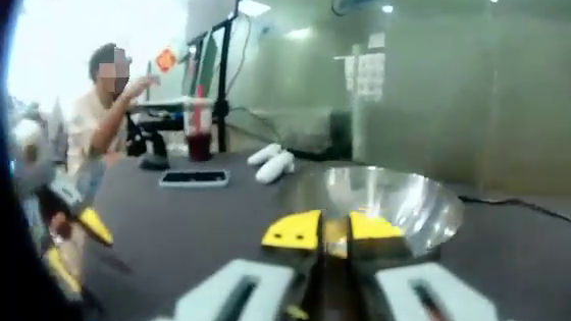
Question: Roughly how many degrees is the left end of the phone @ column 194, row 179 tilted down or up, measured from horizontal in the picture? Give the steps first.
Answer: Ends: left column 159, row 178; right column 229, row 178
Result: 0°

